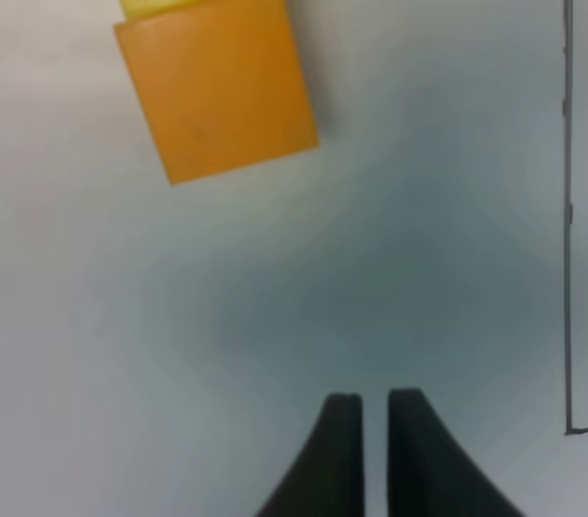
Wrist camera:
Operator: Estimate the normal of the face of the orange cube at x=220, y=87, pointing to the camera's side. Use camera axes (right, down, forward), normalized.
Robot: [0.12, 0.37, -0.92]
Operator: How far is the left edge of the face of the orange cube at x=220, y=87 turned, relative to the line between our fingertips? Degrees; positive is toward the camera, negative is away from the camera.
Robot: 11
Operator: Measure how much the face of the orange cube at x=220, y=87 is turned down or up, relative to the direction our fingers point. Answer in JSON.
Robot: {"direction": "none", "degrees": 0}
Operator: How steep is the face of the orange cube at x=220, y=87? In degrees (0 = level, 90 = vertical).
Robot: 5 degrees.
